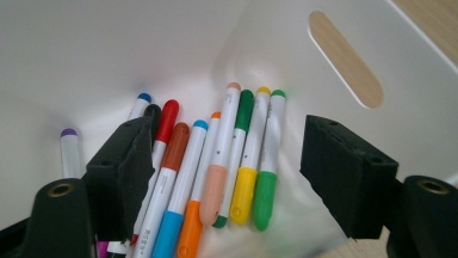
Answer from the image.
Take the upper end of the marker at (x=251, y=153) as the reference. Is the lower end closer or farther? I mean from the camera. Closer
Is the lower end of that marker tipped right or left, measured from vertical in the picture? Left
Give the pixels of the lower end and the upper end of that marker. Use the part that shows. (x=237, y=223) and (x=265, y=87)
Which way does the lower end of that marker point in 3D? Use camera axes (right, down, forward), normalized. (-0.23, 0.88, -0.41)
